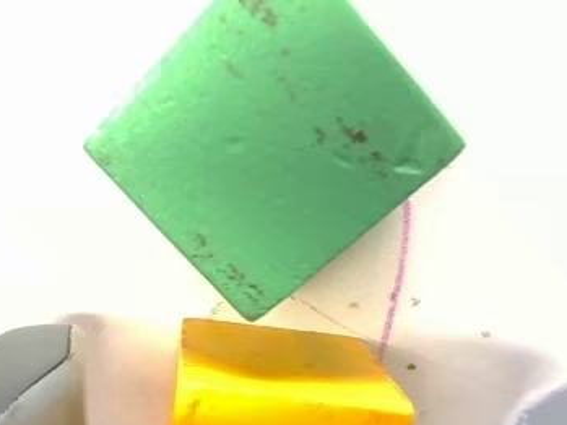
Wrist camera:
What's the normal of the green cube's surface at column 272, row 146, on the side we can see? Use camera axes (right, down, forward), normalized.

x=0.11, y=0.15, z=-0.98

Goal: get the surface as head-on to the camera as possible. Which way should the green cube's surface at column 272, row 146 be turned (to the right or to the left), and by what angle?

Turn it left by 5 degrees.

